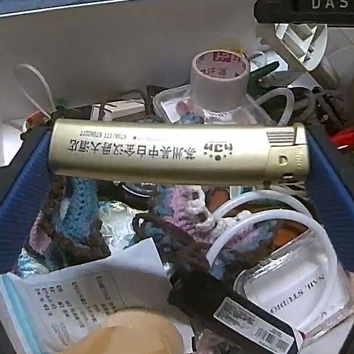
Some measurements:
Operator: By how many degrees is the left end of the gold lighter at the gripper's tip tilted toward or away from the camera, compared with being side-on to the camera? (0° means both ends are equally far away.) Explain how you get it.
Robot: Ends: left (x=50, y=144); right (x=309, y=154)
Axis, right to left (right, down, forward): x=-1.00, y=-0.05, z=0.05
Result: Away by 3°.
